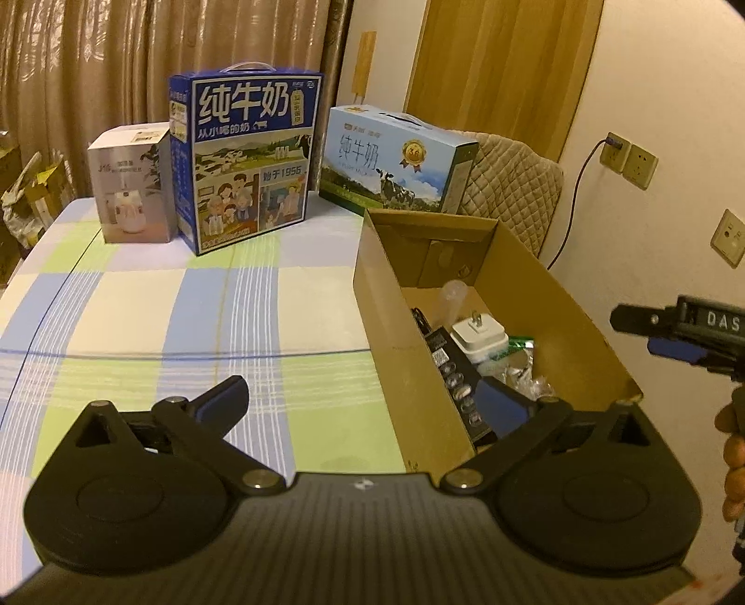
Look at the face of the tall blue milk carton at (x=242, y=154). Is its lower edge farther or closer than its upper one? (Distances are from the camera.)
farther
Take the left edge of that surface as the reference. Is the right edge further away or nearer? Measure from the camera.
further away
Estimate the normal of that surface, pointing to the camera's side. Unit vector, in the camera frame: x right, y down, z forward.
[0.71, 0.55, -0.44]
